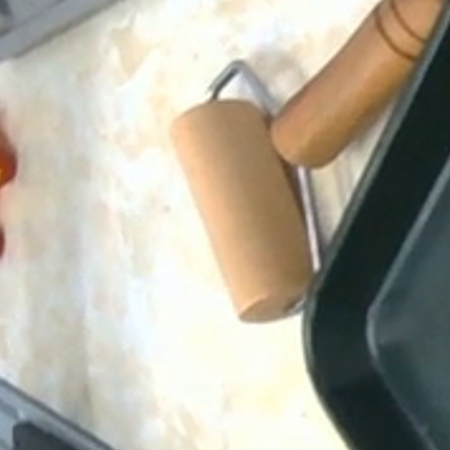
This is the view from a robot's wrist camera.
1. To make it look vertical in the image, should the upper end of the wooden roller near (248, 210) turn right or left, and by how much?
Turn it 19 degrees right.
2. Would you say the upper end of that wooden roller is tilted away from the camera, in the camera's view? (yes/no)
Yes.
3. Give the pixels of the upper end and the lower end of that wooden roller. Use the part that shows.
(211, 100) and (285, 315)
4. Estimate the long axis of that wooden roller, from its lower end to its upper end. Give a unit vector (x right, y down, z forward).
[-0.26, -0.89, 0.38]
